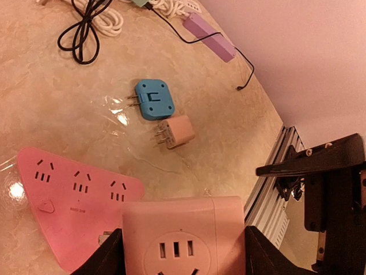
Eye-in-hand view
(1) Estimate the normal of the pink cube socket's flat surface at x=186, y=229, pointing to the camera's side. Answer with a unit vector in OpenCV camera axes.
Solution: (0.16, -0.25, -0.96)
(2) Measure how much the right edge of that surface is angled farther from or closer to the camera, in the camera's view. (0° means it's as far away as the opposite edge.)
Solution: farther by 10°
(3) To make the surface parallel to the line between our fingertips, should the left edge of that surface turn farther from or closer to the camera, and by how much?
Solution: turn it farther from the camera by 10°
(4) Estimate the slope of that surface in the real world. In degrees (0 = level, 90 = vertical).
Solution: 28°
